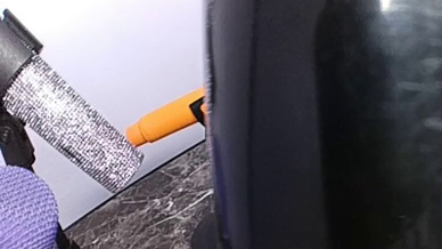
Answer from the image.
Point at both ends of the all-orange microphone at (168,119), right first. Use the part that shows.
(208,100) and (128,140)
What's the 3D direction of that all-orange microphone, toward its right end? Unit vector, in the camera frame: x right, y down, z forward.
[0.88, -0.38, -0.27]
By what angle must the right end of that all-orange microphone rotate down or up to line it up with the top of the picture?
Turn it 27 degrees down
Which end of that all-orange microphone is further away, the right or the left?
Left
